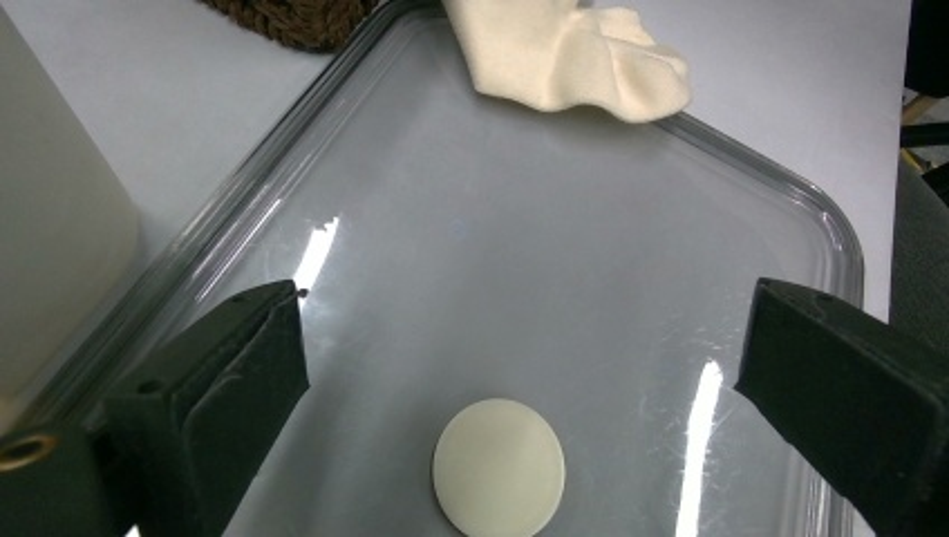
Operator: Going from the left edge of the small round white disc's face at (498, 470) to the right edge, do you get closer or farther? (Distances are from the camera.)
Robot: farther
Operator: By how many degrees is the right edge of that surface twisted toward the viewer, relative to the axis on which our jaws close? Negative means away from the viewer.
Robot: -14
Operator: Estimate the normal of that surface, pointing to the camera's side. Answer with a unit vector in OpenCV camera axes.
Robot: x=0.24, y=-0.37, z=-0.90
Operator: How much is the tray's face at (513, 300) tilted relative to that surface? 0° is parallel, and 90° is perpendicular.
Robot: 1°
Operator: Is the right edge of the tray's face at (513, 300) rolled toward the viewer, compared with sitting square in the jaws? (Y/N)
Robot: N
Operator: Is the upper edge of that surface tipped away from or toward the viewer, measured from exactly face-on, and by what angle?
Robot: away from the viewer by 19°
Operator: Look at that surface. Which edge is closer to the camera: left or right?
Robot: the left edge
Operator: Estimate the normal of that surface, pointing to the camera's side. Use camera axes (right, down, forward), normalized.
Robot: x=0.24, y=-0.36, z=-0.90
